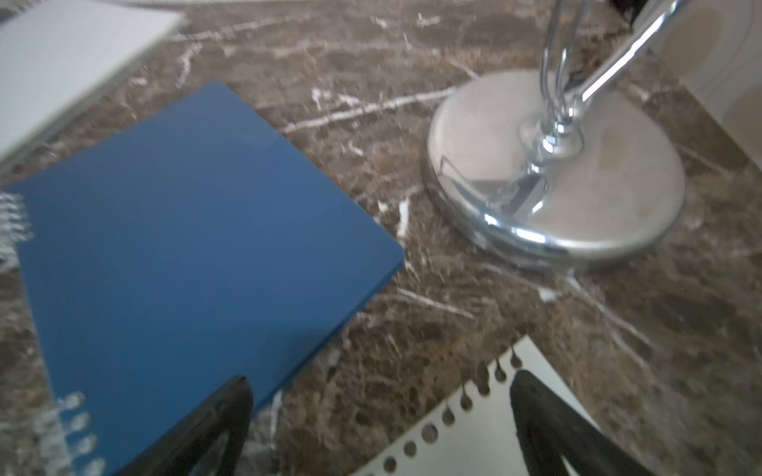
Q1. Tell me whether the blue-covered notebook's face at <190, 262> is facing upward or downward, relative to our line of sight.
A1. Upward.

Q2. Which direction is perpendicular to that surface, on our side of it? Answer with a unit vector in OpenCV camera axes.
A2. (-0.01, -0.50, -0.87)

